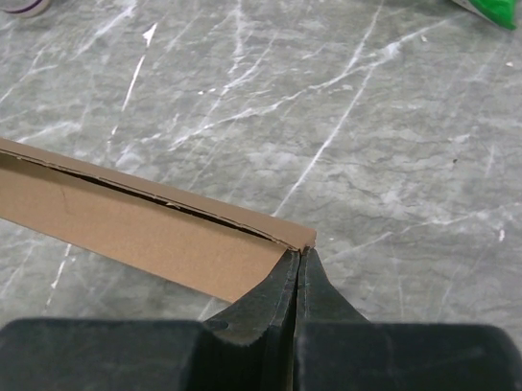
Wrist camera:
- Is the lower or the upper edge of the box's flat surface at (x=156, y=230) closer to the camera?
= lower
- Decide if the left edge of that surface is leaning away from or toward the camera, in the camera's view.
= away
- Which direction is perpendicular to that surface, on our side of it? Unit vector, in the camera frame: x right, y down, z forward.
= (-0.25, -0.33, -0.91)
